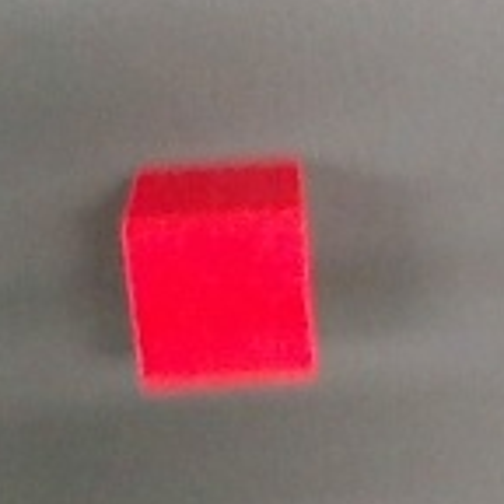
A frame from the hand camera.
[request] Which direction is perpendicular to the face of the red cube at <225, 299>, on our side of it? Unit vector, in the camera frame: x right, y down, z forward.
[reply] [0.00, 0.32, -0.95]
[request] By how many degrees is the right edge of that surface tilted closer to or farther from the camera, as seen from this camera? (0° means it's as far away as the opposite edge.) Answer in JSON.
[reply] {"direction": "closer", "degrees": 1}
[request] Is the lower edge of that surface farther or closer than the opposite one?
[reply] Farther
